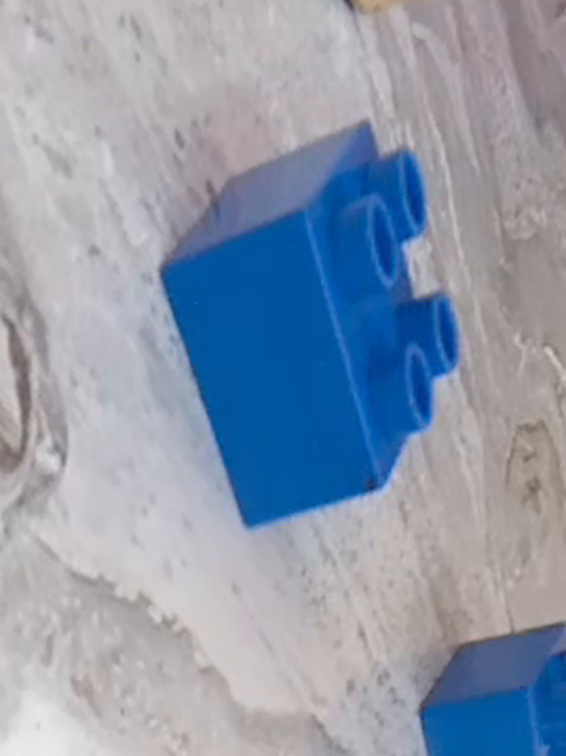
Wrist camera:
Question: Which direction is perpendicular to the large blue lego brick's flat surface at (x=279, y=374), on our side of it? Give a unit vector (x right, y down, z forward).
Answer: x=-0.26, y=0.32, z=-0.91

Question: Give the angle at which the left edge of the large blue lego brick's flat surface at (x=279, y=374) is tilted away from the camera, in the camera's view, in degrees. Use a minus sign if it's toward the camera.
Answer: 16

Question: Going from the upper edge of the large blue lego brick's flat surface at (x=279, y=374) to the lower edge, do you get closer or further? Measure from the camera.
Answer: Further.

